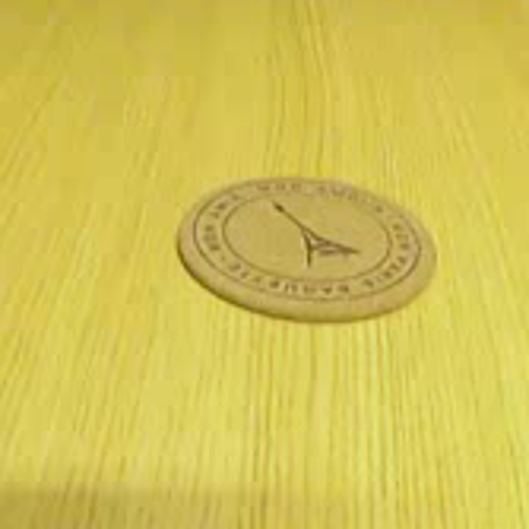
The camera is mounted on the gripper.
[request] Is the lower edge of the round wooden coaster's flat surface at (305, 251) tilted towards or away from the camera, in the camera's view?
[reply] towards the camera
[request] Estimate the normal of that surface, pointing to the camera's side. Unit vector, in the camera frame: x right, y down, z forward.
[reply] x=0.05, y=-0.81, z=-0.58
